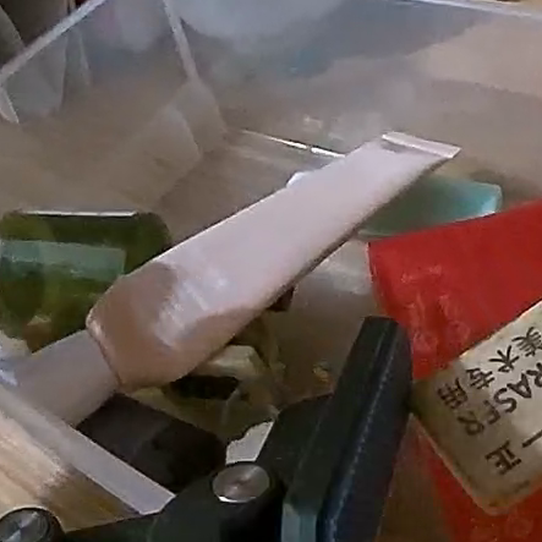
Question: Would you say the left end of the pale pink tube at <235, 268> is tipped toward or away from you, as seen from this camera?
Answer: toward me

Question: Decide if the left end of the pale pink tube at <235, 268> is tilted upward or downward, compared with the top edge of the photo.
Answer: downward

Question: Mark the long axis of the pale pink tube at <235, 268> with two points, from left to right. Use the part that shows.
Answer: <33, 413> and <443, 126>

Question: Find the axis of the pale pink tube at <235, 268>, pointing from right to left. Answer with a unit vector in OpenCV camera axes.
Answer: x=-0.76, y=0.54, z=-0.35

